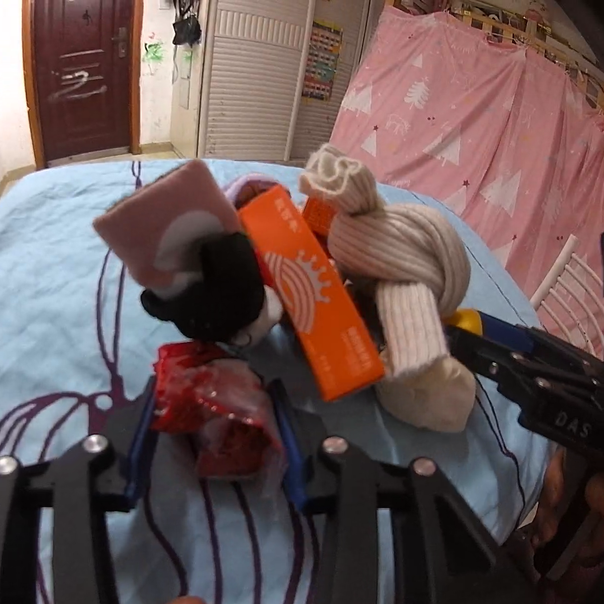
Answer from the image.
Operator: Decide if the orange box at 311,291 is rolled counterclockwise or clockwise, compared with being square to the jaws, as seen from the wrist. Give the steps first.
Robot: Ends: upper 257,196; lower 358,389
Axis, lower to upper (right, down, forward): [-0.42, -0.83, 0.36]
Fingers: [-0.28, -0.22, 0.93]
Result: counterclockwise
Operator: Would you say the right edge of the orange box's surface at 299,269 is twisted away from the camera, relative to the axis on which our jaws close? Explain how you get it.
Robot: Normal (right, down, forward): [-0.18, -0.30, -0.94]
Line between the fingertips: [0.96, 0.01, 0.29]
Result: no
